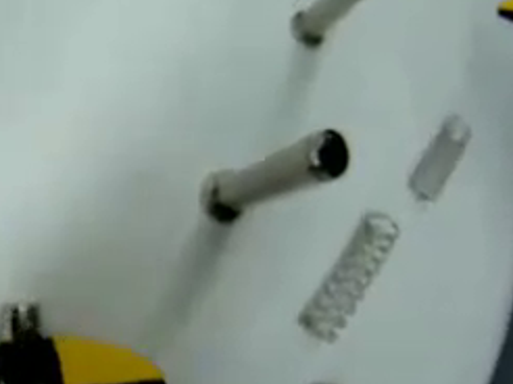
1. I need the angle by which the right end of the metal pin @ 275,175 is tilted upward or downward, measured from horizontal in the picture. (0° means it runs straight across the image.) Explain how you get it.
Ends: right 347,145; left 201,203
Result: 22 deg up.
